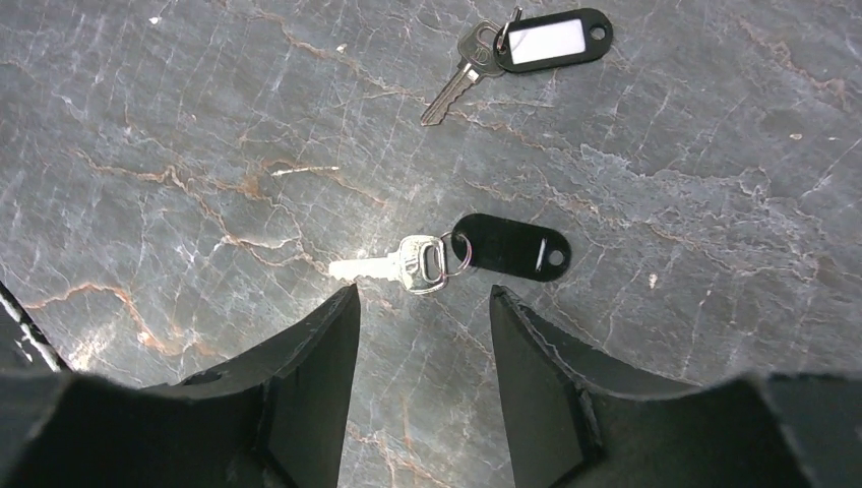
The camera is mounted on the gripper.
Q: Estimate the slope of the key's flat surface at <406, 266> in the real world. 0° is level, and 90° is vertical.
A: 1°.
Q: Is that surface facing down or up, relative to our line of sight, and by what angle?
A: 0°.
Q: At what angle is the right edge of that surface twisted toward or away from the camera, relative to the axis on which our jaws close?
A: 12° toward.
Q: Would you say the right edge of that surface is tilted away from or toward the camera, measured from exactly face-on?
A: Toward.
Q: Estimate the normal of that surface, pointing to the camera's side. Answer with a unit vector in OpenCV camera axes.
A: x=-0.21, y=-0.05, z=-0.98
